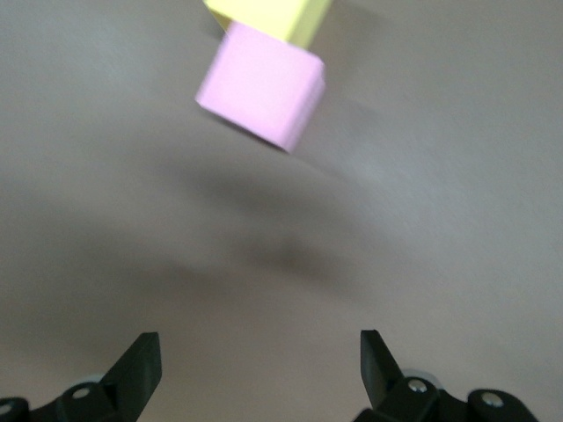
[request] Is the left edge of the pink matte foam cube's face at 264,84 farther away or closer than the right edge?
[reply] Farther away.
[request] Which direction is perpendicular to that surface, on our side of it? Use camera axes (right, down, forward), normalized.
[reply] [-0.16, 0.08, -0.98]
